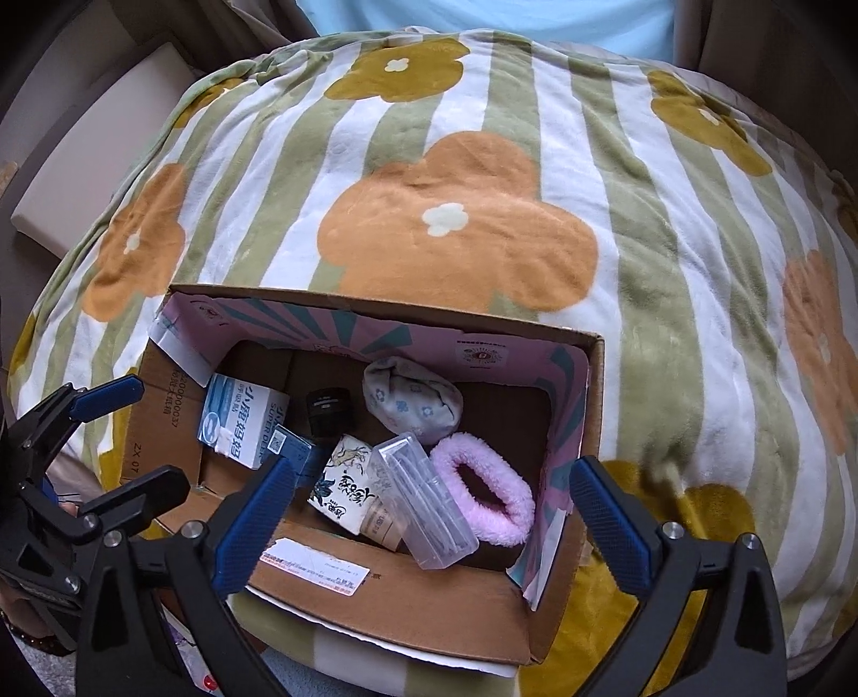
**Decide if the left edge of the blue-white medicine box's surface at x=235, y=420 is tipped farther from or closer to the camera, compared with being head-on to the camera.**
farther

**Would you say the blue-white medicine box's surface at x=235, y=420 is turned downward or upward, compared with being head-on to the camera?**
up

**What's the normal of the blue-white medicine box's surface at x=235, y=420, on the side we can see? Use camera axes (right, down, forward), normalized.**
x=-0.28, y=-0.37, z=-0.89

